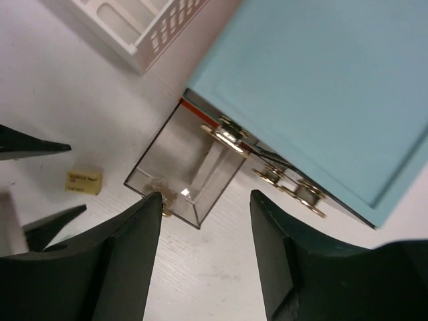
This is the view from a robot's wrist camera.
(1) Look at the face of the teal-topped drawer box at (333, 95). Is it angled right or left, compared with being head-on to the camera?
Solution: Right
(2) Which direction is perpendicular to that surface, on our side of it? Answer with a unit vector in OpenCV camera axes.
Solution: x=0.17, y=0.15, z=-0.97
